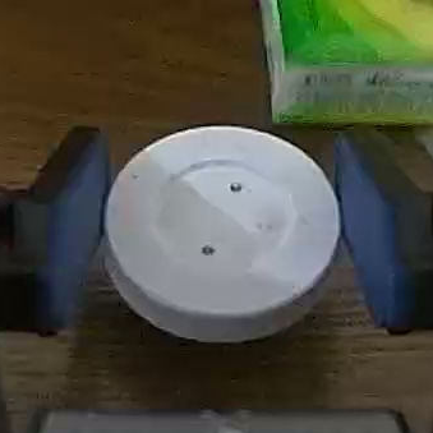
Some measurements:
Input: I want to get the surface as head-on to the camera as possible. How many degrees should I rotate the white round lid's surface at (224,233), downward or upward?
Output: turn it down by 27°
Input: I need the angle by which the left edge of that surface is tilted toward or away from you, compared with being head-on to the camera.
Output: 0°
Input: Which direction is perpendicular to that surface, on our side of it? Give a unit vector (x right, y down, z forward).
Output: x=-0.01, y=-0.46, z=-0.89
